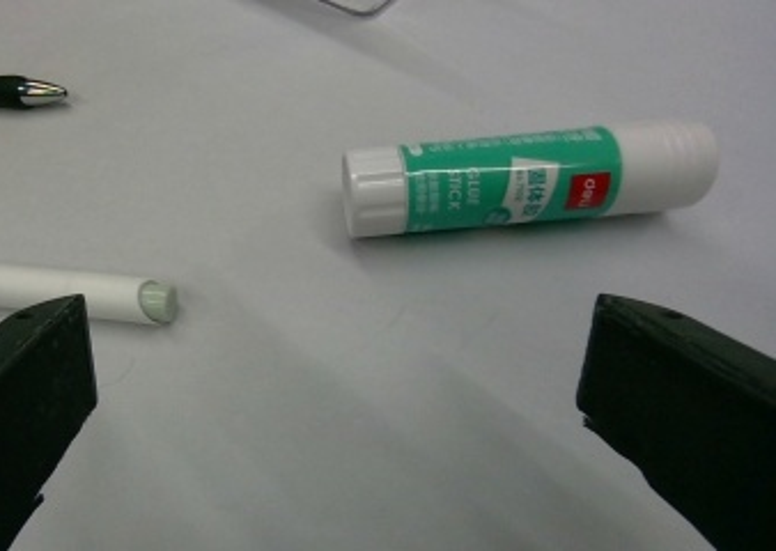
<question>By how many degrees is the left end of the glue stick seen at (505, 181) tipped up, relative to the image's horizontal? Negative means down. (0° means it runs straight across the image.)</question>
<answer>-6</answer>
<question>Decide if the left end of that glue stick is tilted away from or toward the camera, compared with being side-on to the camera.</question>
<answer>Toward.</answer>
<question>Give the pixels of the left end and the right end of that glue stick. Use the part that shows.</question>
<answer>(344, 197) and (717, 160)</answer>
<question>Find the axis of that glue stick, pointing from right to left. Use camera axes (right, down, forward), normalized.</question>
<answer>x=-0.98, y=0.09, z=-0.16</answer>
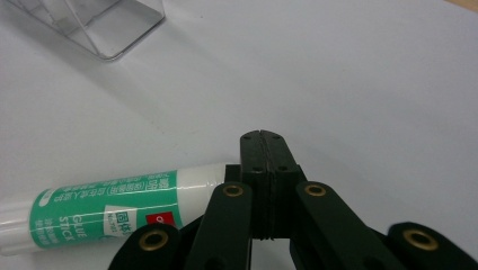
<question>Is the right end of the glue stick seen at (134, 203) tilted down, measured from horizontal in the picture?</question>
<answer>No.</answer>
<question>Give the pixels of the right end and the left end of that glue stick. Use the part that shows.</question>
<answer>(229, 183) and (0, 232)</answer>
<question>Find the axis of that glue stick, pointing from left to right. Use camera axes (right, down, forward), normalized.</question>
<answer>x=0.97, y=-0.18, z=0.13</answer>
